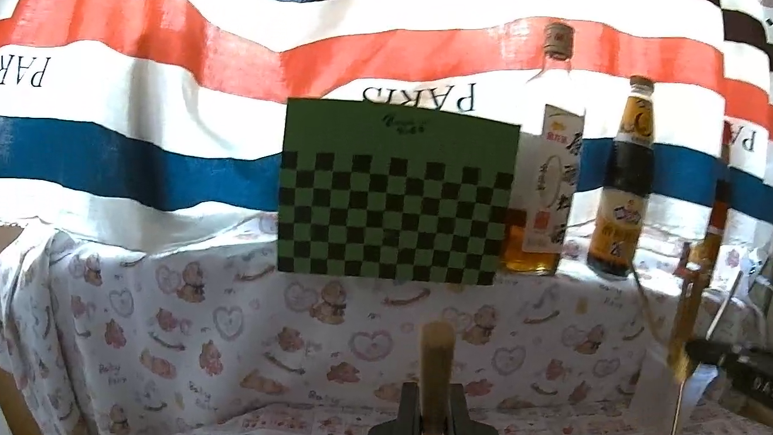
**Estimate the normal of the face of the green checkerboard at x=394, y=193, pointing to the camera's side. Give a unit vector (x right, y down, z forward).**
(0.04, 0.20, -0.98)

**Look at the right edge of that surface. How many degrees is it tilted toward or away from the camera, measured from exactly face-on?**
4° away from the camera.

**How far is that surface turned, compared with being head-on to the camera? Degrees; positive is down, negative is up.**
8

